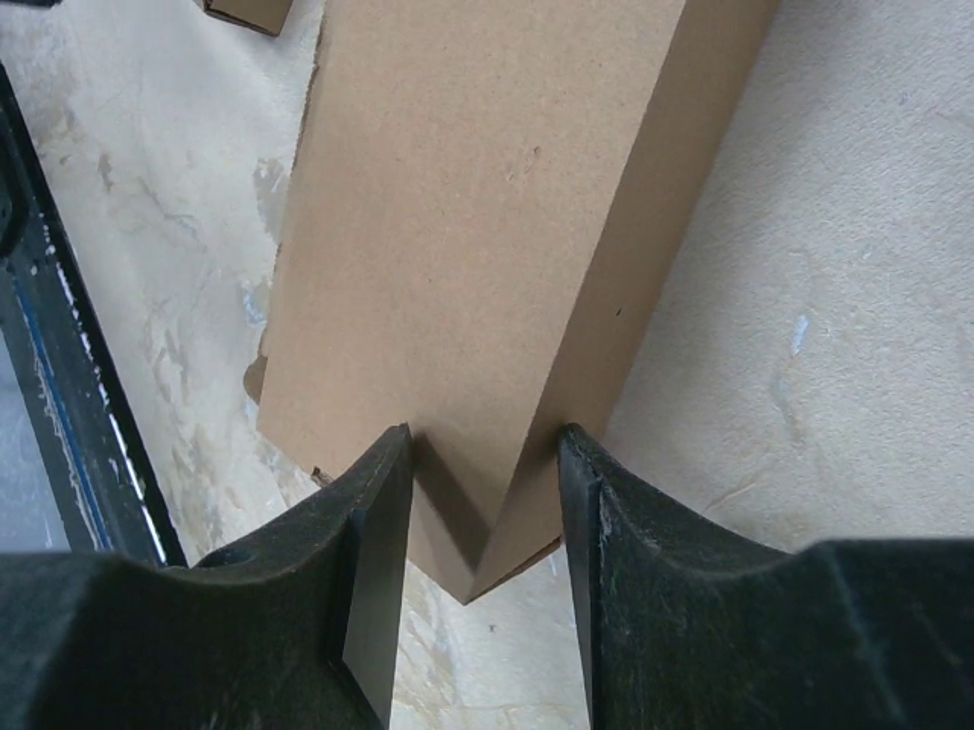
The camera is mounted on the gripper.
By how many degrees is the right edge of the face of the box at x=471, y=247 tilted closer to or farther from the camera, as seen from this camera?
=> 37° closer
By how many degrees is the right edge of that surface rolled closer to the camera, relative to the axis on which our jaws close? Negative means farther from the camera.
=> 34
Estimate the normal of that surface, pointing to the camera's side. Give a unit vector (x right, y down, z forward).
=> (-0.58, 0.09, -0.81)
